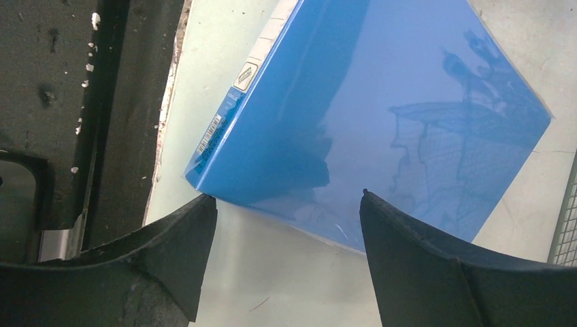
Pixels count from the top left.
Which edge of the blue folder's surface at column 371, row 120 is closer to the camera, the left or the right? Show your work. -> Normal (right, down, forward): [0.38, 0.27, -0.88]
Result: The left edge
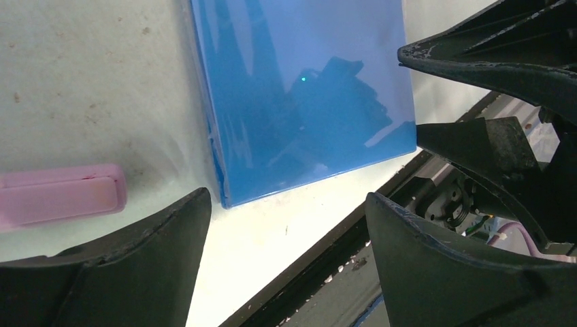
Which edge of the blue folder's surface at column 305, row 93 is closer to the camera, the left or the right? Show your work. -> Normal (right, down, forward): [0.49, 0.09, -0.87]
Result: The left edge
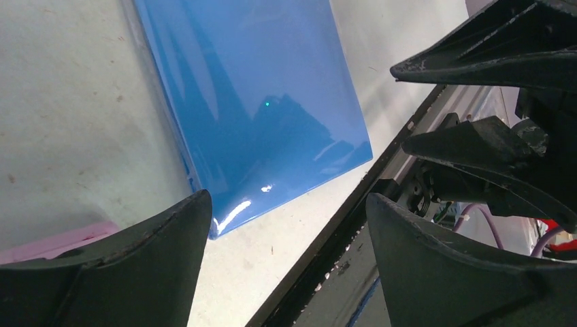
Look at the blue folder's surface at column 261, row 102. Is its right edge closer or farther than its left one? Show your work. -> Normal (right, down, forward): [0.58, -0.10, -0.81]
Result: Farther
